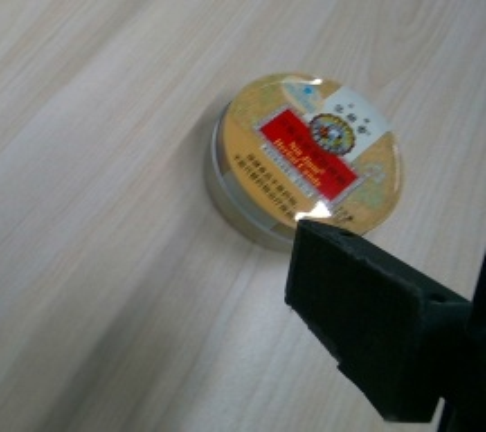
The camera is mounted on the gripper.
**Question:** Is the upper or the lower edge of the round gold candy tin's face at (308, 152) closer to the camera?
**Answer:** the lower edge

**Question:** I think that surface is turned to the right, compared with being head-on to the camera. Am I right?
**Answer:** yep

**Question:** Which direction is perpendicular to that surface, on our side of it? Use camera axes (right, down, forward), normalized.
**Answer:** (0.40, -0.35, -0.85)

